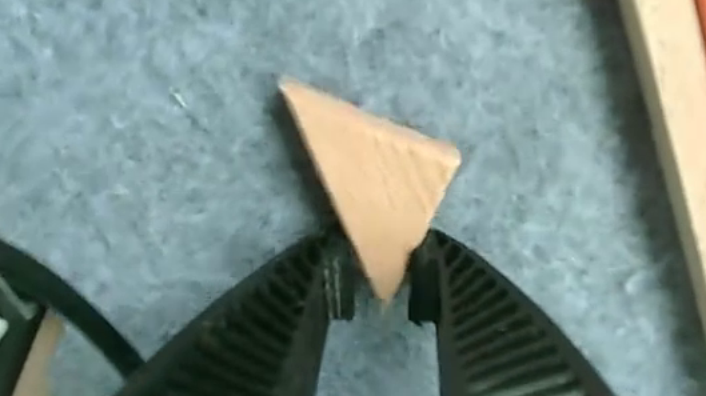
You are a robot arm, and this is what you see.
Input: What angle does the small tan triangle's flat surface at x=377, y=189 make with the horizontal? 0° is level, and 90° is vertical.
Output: 2°
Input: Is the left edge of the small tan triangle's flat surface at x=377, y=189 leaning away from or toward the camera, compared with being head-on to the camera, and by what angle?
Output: away by 3°
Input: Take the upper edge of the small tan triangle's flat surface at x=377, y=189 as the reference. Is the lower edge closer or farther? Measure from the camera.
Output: farther
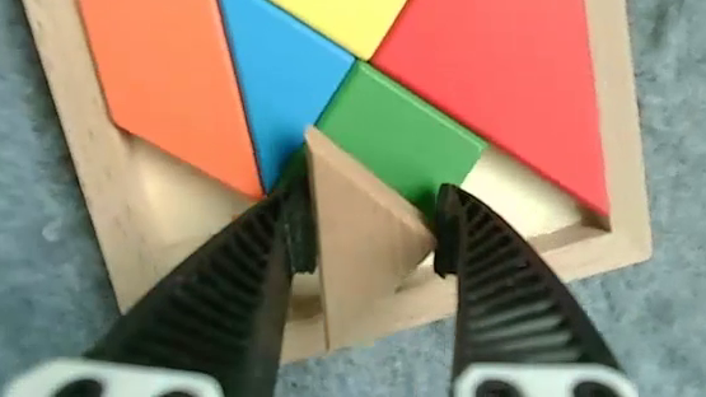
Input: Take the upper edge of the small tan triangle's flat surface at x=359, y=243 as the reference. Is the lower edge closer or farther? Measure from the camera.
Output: farther
